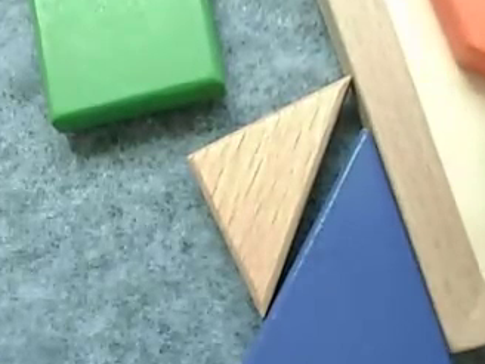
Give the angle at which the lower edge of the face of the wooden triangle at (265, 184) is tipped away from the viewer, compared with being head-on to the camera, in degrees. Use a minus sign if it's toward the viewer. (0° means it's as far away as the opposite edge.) -15
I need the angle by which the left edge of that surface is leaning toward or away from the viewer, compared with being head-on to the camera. 0°.
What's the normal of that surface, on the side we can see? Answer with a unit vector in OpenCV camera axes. [-0.04, -0.26, -0.97]
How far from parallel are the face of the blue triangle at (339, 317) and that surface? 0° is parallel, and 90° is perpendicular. 1°.
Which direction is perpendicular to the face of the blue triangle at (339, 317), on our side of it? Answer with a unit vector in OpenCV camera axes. [-0.04, -0.25, -0.97]
